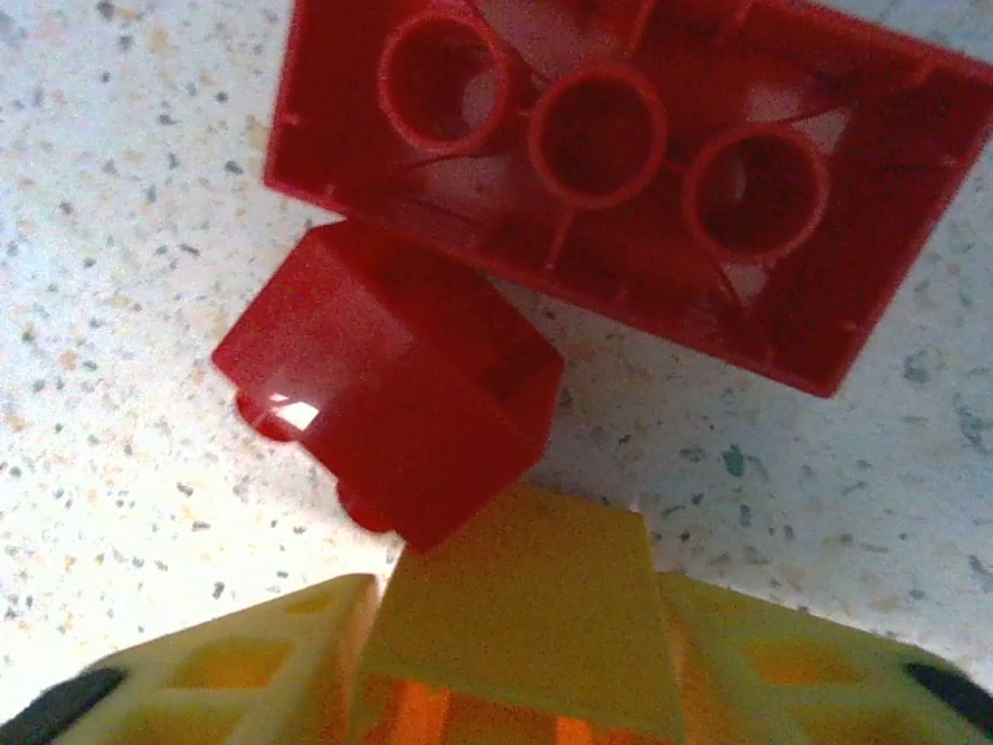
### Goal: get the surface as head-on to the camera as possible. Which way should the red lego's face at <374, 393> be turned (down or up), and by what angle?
turn it up by 16°

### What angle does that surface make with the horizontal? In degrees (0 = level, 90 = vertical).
7°

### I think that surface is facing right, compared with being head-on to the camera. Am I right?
no

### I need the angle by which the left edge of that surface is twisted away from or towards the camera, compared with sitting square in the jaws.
away by 4°

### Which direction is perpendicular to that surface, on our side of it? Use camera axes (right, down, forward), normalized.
(-0.09, 0.24, -0.97)

